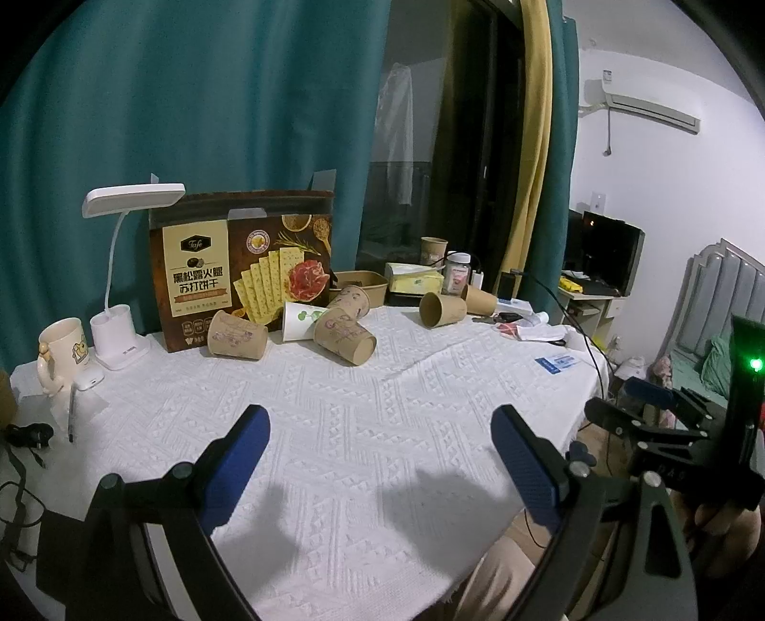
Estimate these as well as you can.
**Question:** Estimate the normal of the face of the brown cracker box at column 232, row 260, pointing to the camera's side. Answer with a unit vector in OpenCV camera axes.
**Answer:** [0.60, 0.35, -0.72]

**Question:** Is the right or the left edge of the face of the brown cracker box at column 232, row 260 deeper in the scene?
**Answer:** right

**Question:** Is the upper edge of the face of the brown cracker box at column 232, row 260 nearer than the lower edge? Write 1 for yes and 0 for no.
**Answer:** 1

